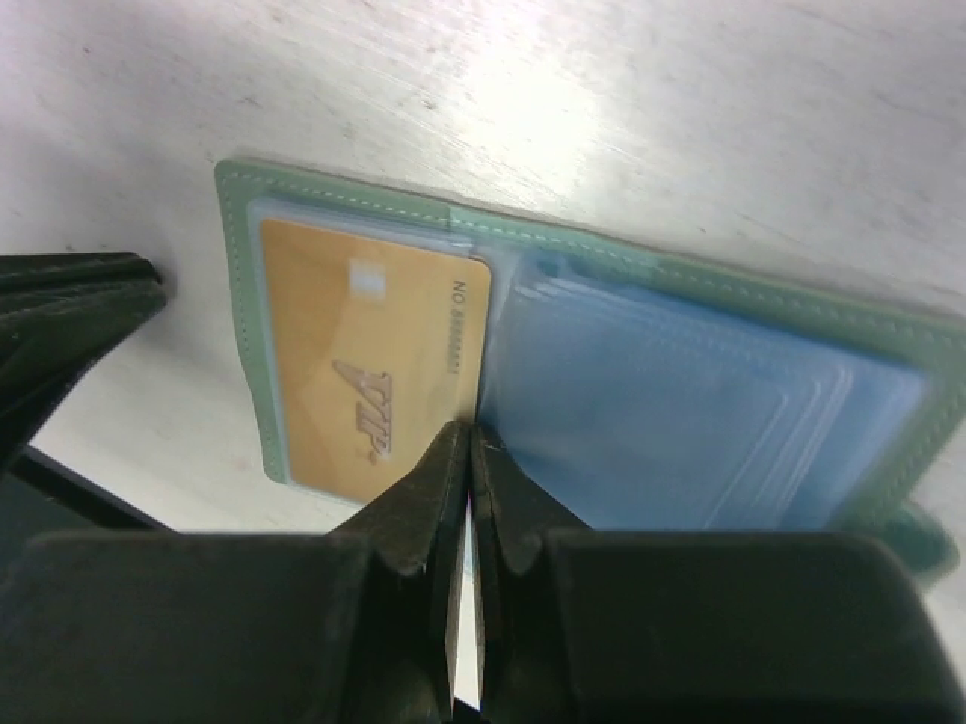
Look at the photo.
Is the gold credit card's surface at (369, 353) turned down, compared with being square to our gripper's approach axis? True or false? False
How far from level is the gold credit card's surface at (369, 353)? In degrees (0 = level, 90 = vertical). 2 degrees
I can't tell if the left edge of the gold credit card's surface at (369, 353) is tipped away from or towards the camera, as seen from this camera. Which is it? Away from the camera
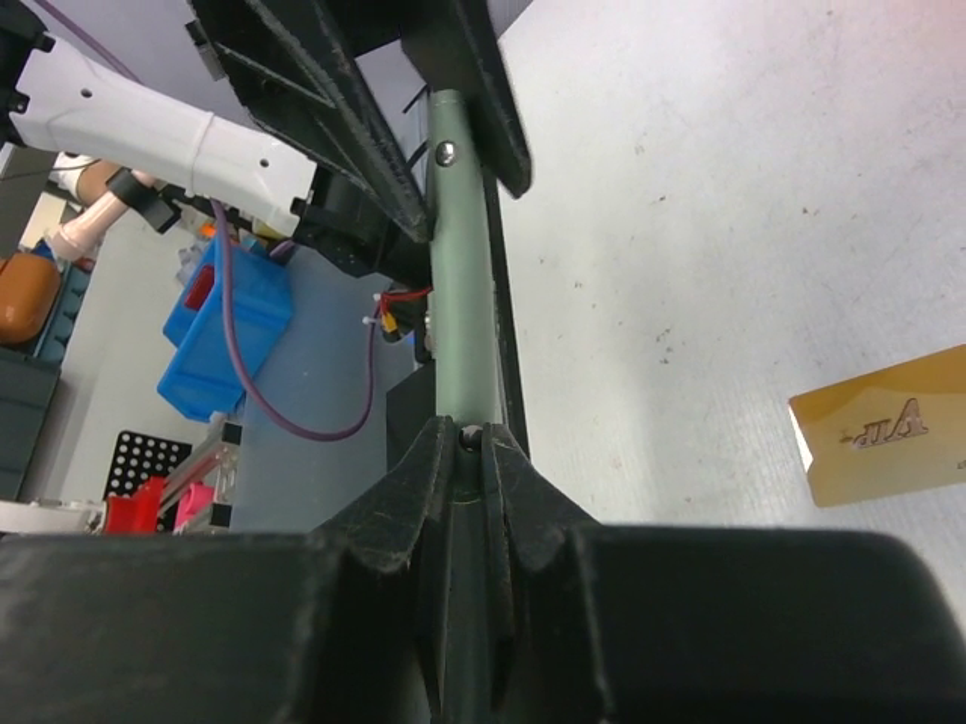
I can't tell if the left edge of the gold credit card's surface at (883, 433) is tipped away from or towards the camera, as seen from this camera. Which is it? Away from the camera
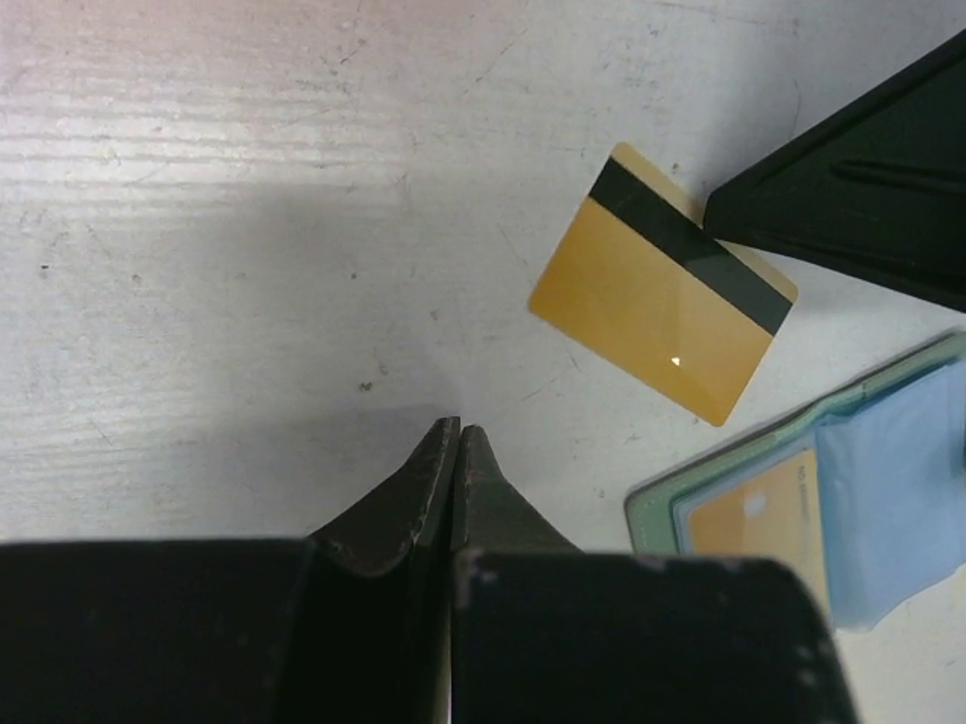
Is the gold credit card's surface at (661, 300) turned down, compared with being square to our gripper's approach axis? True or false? False
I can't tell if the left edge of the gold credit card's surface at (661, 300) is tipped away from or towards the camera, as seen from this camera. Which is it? Towards the camera
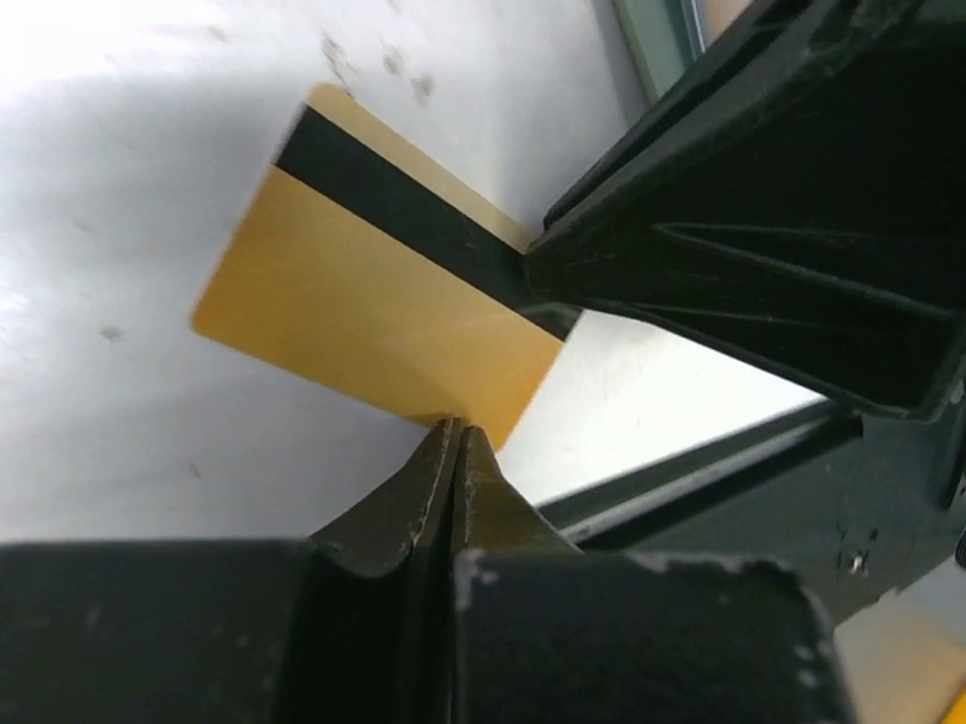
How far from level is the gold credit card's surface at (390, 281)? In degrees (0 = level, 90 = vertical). 0 degrees
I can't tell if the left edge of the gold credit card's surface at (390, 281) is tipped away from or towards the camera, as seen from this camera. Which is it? Towards the camera
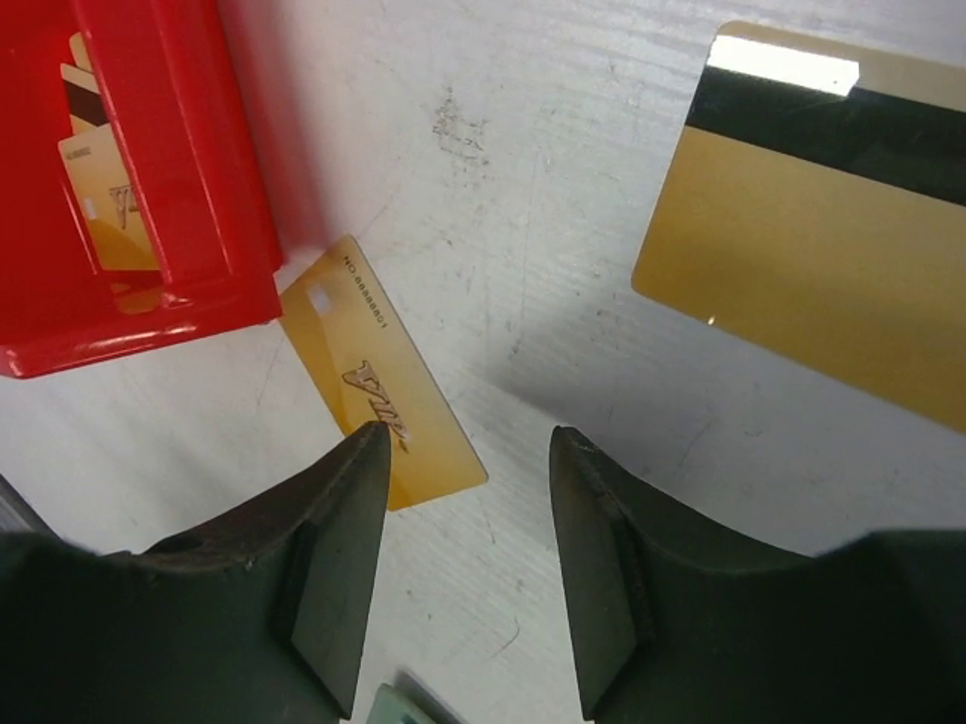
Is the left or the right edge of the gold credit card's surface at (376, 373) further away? The left edge
